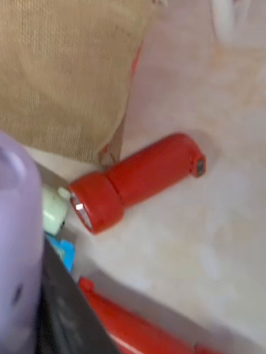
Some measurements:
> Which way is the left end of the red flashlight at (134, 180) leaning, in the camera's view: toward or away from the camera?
toward the camera
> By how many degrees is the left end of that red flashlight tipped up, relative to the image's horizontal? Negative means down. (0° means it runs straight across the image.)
-29
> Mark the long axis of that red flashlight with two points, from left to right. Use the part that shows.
(75, 213) and (197, 145)
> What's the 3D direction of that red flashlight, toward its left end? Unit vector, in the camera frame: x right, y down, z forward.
[-0.79, 0.47, -0.38]
